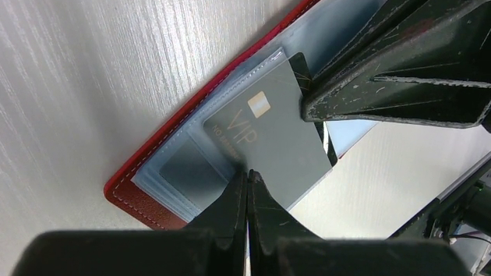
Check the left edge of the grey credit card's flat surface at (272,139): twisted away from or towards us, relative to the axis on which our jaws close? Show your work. Normal (right, down, forward): [0.48, 0.41, -0.77]
Line between the fingertips: [1.00, 0.00, -0.02]
Result: Towards us
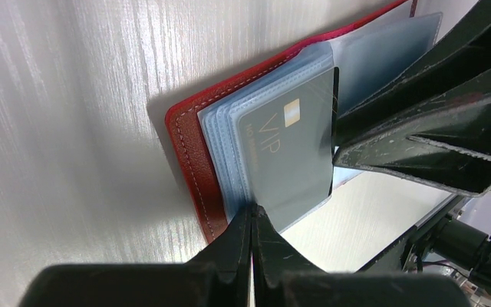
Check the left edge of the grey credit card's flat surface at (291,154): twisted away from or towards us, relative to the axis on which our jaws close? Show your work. Normal (right, down, forward): [0.59, 0.41, -0.70]
Line between the fingertips: [1.00, -0.01, -0.03]
Result: Towards us
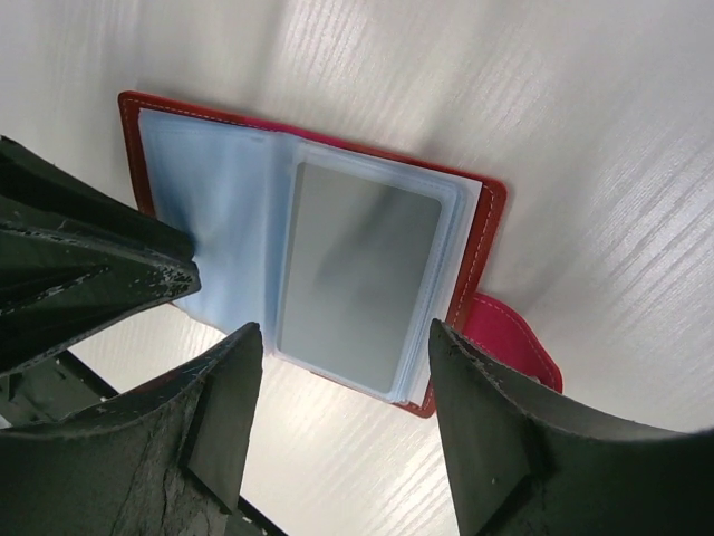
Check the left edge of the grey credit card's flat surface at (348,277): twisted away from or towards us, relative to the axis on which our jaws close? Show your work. Normal (right, down, forward): [-0.38, 0.36, -0.85]
Line between the fingertips: [1.00, 0.01, 0.01]
Result: Away from us
